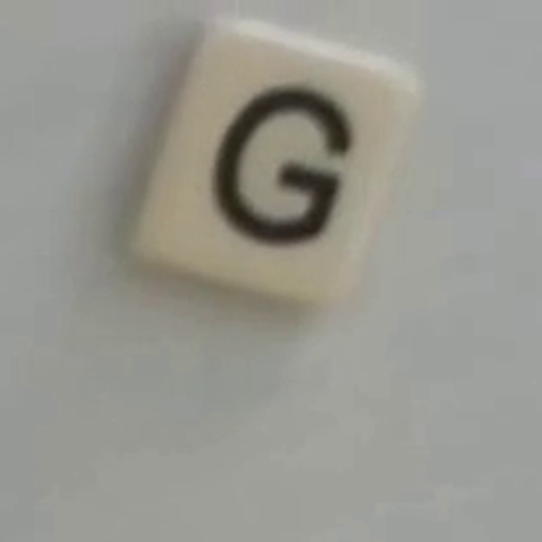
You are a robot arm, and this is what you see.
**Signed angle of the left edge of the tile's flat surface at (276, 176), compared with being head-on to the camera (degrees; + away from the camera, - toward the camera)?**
-16

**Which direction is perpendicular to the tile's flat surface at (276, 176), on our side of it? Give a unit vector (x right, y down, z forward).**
x=0.28, y=-0.02, z=-0.96

